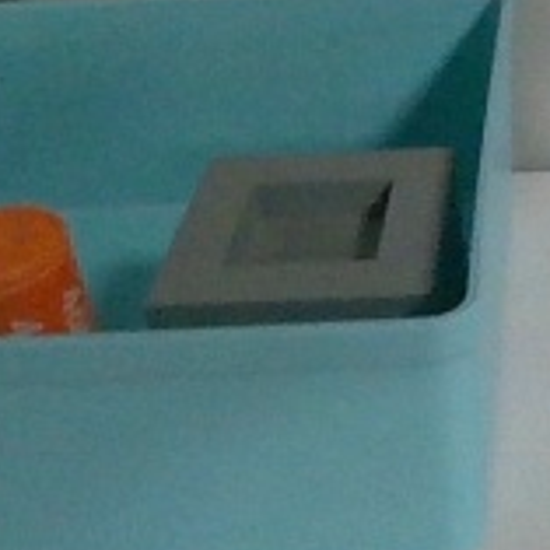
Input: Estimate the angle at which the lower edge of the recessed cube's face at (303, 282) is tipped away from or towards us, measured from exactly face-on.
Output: towards by 52°
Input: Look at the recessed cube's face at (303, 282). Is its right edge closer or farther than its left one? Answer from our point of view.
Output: closer
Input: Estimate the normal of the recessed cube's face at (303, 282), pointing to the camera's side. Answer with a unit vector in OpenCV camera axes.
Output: (-0.17, -0.78, -0.60)
